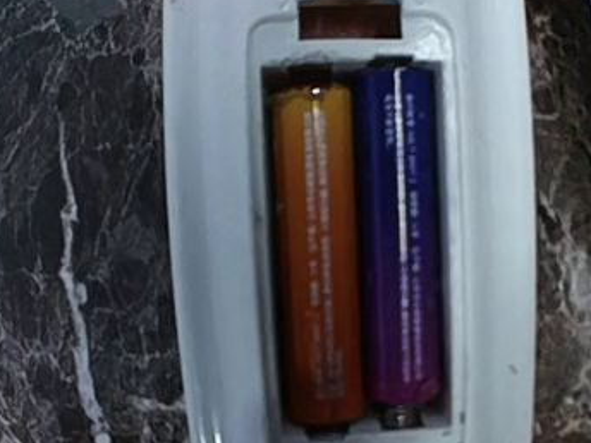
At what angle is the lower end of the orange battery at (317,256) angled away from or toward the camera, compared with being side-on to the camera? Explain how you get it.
Ends: lower (327,427); upper (309,86)
Axis, upper to lower (right, down, forward): [0.05, 1.00, 0.03]
Result: 6 degrees away from the camera

